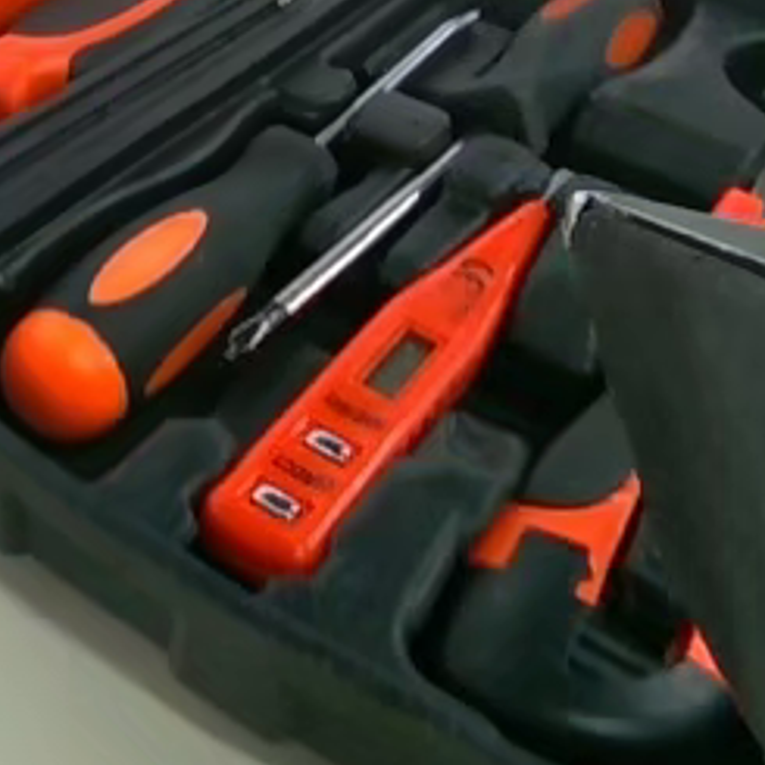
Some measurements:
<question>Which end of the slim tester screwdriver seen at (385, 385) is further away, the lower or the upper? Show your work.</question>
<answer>Ends: upper (548, 204); lower (223, 564)
Axis, lower to upper (right, down, forward): (0.46, -0.51, 0.73)
Result: The upper end</answer>
